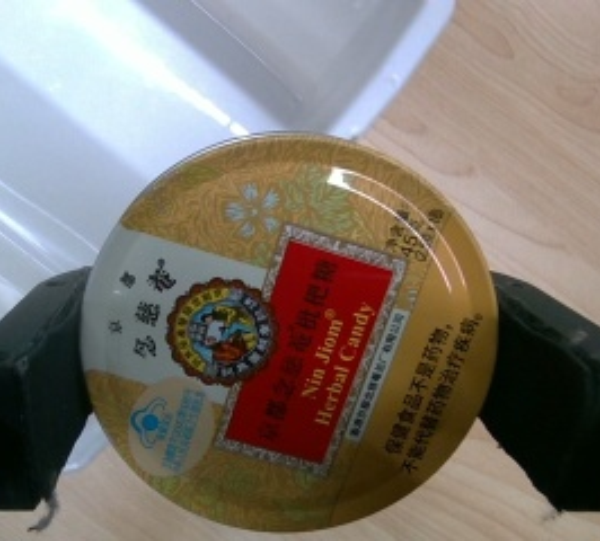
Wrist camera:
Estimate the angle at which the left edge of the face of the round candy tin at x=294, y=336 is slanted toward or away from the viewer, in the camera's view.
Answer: 5 degrees toward.
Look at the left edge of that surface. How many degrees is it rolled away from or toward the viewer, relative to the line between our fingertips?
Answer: 2 degrees away.
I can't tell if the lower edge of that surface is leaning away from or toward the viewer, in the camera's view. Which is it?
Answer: Away.
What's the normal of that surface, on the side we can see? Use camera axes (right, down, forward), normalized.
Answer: [0.10, 0.19, -0.98]
